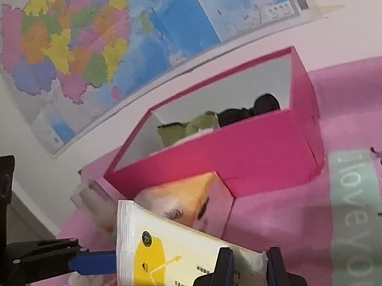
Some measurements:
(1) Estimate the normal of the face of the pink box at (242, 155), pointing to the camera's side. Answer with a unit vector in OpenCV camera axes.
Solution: (-0.31, 0.63, -0.71)
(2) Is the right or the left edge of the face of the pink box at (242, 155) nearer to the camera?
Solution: Right.
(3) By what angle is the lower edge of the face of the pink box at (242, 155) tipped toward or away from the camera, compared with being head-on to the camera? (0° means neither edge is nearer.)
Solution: Away by 42°.
